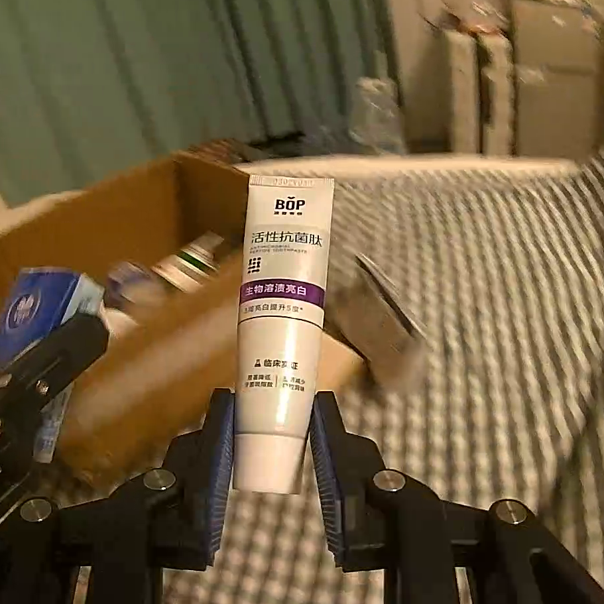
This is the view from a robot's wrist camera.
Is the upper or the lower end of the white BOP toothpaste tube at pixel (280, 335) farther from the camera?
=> Upper.
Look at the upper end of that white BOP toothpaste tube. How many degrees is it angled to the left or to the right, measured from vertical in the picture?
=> 4 degrees right.
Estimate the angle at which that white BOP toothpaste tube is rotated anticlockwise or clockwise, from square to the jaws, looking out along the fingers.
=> 4 degrees clockwise.
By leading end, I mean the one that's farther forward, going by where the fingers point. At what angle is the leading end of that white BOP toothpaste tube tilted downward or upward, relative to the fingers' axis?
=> 60 degrees up.
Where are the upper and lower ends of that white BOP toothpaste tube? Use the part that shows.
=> (289, 175) and (269, 494)
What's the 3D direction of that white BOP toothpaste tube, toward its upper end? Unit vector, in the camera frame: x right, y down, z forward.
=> [0.05, -0.97, 0.24]
